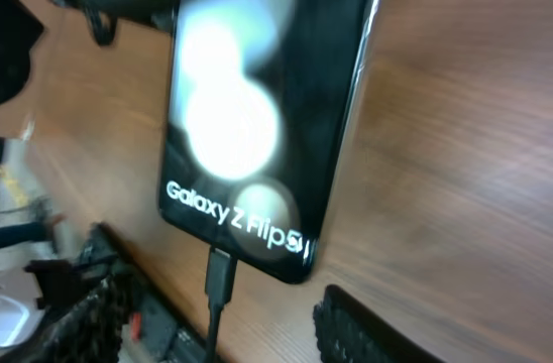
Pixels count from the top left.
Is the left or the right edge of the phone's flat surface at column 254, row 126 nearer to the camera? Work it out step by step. Normal (right, down, forward): (-0.44, 0.11, -0.89)
Result: right
